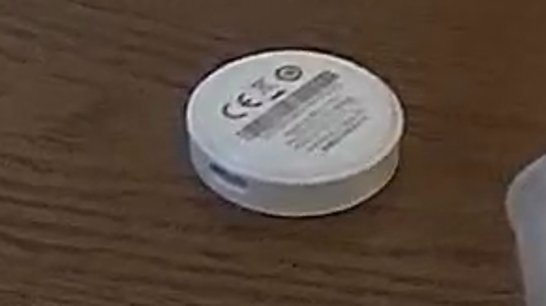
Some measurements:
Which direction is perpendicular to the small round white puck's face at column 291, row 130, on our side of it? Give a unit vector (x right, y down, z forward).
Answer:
x=0.00, y=-0.76, z=-0.65
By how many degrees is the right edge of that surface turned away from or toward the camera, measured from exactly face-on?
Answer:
Away by 1°.
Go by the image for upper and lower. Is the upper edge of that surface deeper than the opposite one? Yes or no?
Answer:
Yes.
